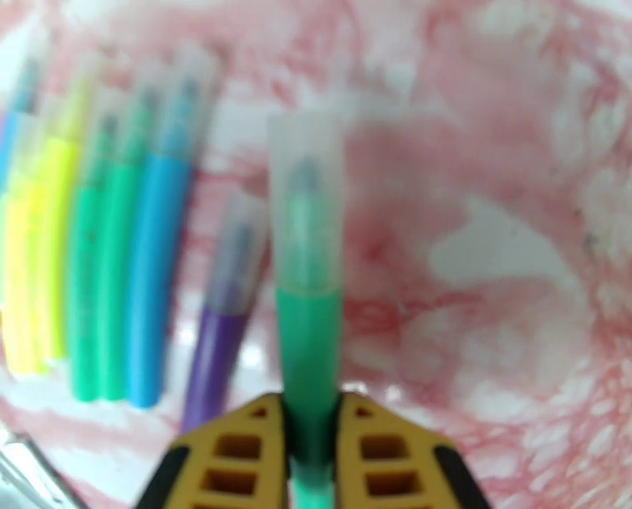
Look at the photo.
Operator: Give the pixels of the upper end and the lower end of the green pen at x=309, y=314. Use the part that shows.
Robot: x=310, y=112 and x=310, y=508
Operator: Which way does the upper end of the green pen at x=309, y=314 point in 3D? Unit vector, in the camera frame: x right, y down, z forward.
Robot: (0.00, -0.98, -0.22)
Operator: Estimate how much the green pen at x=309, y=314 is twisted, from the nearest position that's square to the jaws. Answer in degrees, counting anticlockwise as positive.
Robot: -1
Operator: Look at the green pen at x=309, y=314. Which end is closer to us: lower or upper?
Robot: The upper end.
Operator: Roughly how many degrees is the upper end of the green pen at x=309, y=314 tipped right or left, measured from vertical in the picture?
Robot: 0°.
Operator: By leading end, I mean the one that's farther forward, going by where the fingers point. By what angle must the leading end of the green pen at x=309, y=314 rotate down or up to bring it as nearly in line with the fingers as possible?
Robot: Turn it down by 73°.
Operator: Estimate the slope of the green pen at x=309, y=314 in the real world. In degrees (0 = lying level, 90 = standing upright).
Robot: 3°.
